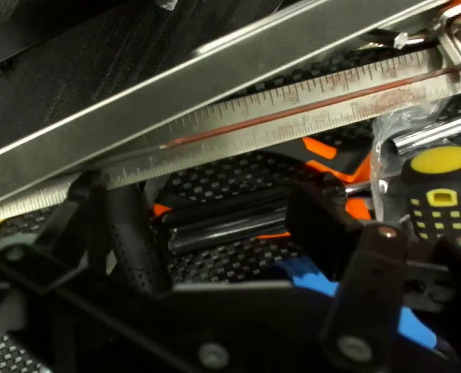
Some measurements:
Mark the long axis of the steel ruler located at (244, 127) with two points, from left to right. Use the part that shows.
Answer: (86, 171) and (456, 68)
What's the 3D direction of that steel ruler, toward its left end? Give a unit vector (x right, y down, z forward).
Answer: (-0.90, 0.27, -0.34)
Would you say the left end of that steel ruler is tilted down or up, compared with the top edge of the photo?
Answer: Down
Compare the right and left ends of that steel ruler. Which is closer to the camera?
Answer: The left end
